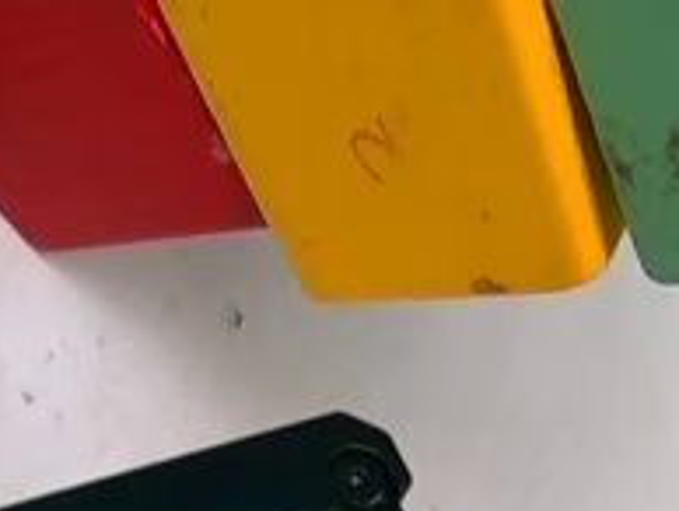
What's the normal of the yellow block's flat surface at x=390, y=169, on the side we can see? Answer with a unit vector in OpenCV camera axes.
(-0.36, 0.67, -0.65)
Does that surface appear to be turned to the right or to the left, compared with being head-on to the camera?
left
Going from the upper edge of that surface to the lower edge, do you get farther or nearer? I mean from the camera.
farther
